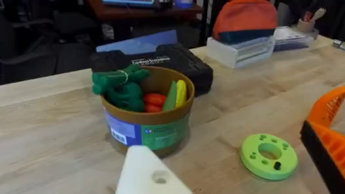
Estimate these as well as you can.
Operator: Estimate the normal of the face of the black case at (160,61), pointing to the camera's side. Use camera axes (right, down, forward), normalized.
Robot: (0.04, -0.85, -0.53)
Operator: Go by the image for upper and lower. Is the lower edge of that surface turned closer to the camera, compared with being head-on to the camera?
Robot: yes
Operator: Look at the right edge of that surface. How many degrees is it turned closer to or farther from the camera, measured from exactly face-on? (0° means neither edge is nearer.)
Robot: 2° farther
